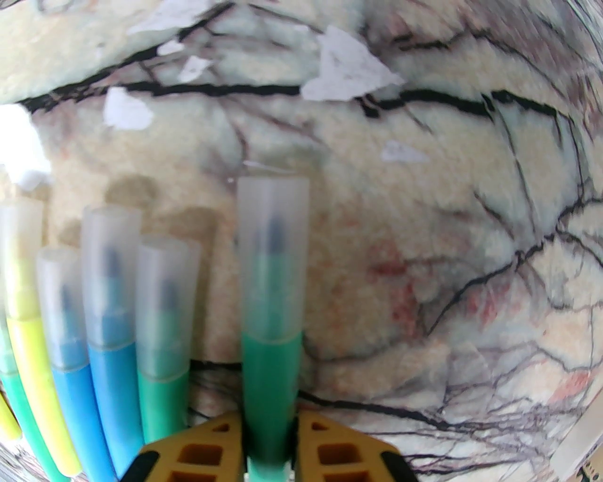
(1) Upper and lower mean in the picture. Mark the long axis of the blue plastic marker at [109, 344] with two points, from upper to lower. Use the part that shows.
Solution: [109, 205] and [134, 476]
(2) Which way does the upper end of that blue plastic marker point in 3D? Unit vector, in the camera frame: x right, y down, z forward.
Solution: (0.14, -0.98, -0.14)
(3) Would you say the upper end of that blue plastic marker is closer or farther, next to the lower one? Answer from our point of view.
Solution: closer
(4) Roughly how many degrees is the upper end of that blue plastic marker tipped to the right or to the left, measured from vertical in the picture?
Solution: 5° left
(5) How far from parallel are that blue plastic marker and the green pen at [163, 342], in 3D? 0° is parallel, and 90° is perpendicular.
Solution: 4°
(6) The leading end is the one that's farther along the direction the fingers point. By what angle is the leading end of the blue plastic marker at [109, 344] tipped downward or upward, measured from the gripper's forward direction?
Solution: 72° up
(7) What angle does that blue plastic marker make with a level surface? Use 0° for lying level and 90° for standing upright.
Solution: 6°
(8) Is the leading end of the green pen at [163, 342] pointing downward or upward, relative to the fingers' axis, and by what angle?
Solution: 69° up
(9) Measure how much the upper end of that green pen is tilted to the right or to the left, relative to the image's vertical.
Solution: 3° right
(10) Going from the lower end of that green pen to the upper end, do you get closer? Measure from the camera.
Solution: yes
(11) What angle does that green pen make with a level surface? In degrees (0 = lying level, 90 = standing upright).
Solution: 9°
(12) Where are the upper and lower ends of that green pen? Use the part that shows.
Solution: [173, 236] and [162, 444]
